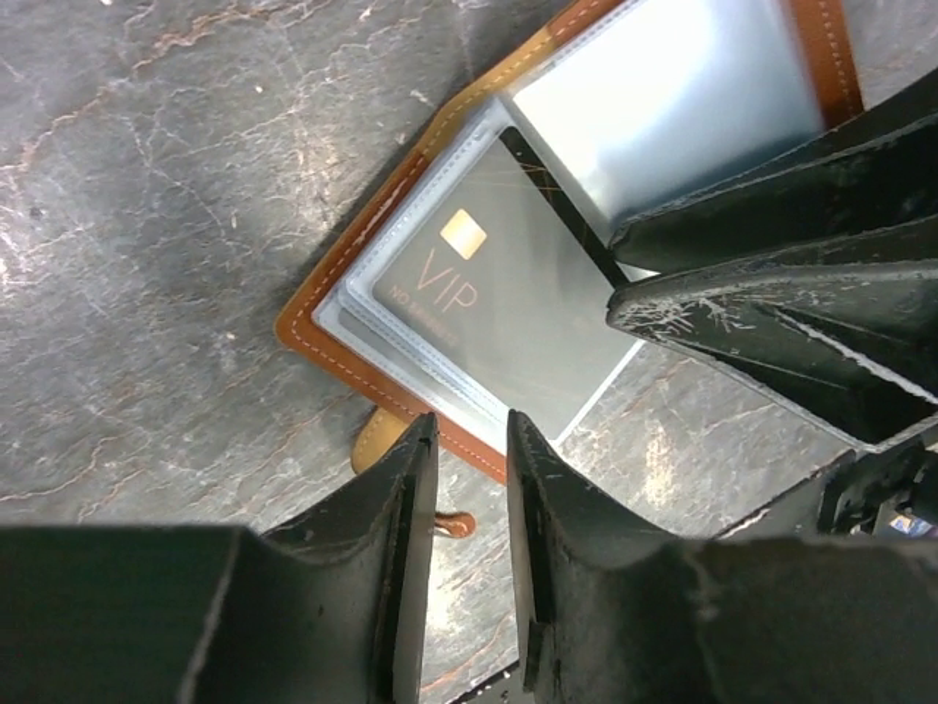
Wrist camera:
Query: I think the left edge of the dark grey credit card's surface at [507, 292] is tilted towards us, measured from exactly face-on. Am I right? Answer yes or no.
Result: Yes
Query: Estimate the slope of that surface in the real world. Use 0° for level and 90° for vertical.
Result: 2°
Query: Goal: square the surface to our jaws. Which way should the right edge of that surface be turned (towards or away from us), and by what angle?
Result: Turn it 27° towards us
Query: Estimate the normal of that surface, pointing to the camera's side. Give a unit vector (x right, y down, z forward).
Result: x=0.44, y=0.38, z=-0.81
